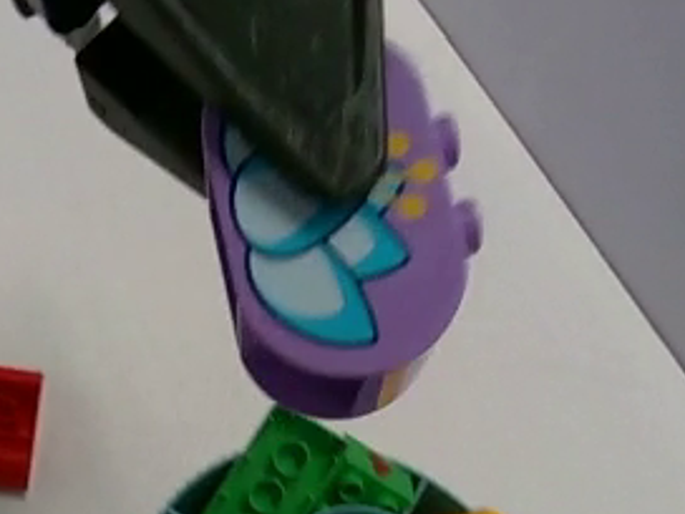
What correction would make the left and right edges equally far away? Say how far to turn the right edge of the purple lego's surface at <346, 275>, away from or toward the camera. Turn it 5° toward the camera.
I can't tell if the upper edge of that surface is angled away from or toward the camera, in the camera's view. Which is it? Away.
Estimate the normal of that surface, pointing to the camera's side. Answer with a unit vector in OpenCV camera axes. (0.08, -0.33, -0.94)
